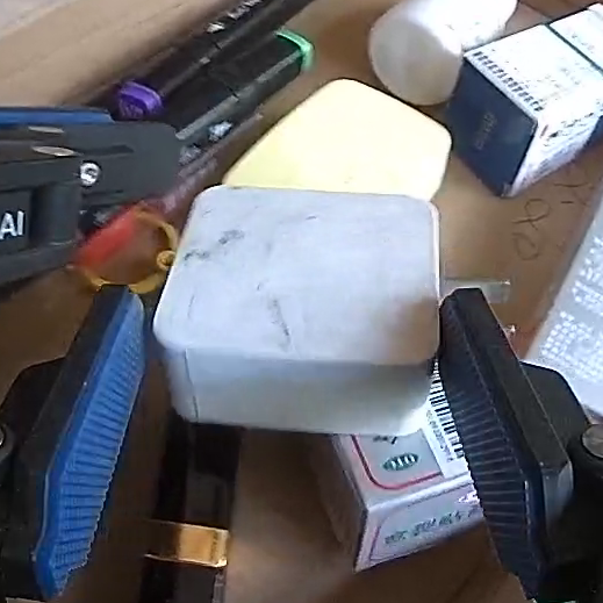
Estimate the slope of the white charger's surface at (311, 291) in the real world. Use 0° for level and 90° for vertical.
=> 8°
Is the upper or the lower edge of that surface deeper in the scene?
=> The upper edge
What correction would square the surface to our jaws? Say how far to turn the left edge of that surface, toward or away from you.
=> Turn it toward me by 1°
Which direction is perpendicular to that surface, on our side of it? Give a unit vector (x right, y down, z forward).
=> [0.01, -0.63, -0.77]
